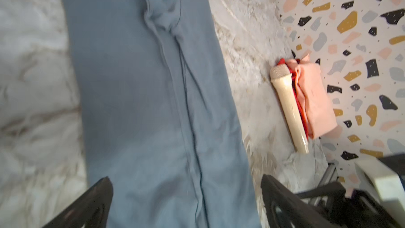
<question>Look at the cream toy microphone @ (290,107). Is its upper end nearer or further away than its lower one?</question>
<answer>nearer</answer>
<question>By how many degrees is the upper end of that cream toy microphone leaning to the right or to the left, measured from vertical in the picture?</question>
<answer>17 degrees left</answer>
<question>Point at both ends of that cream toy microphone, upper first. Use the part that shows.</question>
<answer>(276,65) and (304,153)</answer>
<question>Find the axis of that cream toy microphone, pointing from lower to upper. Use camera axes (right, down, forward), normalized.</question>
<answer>(-0.33, -0.93, -0.15)</answer>
